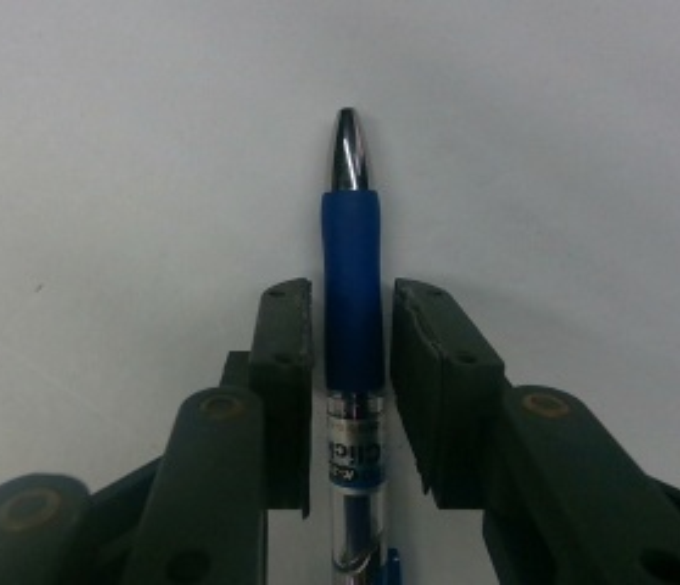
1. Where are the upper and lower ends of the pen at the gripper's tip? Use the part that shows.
<349, 108> and <359, 584>
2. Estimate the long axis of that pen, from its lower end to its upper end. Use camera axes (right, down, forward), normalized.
(-0.02, -0.99, -0.14)
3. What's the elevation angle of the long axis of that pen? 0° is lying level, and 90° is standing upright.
1 degree
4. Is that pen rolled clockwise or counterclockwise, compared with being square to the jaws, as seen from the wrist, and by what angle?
2 degrees counterclockwise
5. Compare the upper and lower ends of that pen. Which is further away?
lower
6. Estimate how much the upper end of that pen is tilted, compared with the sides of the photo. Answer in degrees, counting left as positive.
1
